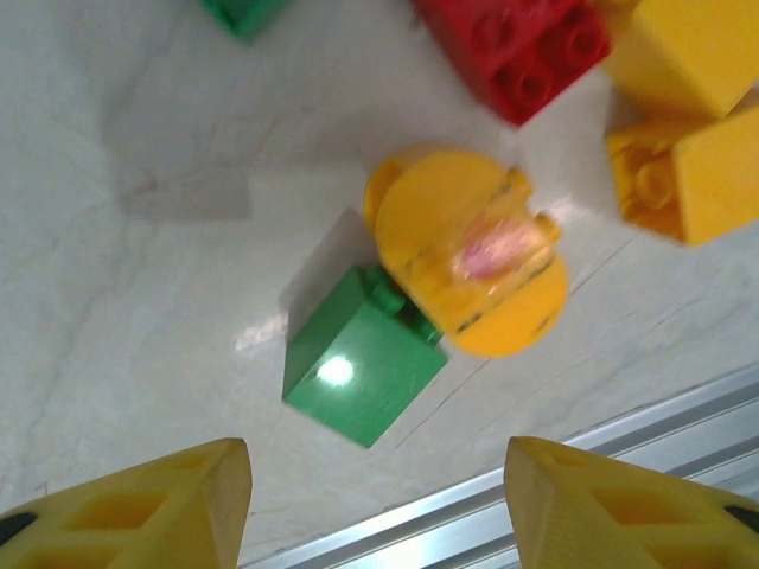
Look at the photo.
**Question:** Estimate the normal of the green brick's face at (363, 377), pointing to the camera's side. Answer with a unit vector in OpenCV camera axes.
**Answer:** [0.21, 0.36, -0.91]

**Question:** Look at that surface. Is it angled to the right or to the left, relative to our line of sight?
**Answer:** Right.

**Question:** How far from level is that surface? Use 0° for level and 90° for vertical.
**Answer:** 4°.

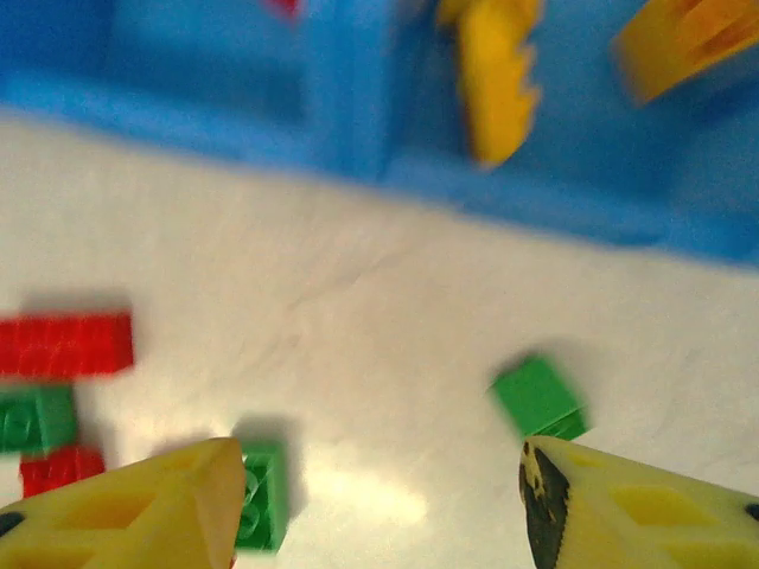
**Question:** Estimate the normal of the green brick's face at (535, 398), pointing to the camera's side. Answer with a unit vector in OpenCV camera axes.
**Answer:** [-0.44, -0.57, -0.69]

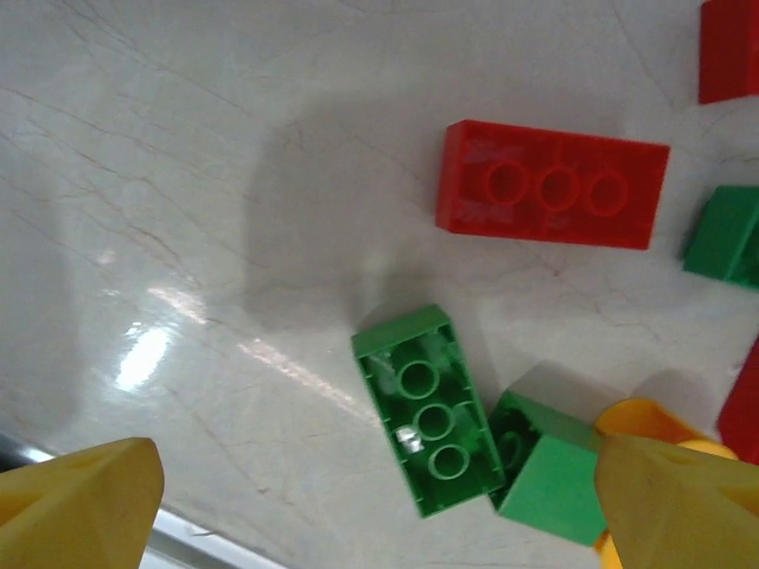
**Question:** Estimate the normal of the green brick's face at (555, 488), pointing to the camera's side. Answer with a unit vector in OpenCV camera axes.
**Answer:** [0.09, 0.24, -0.97]

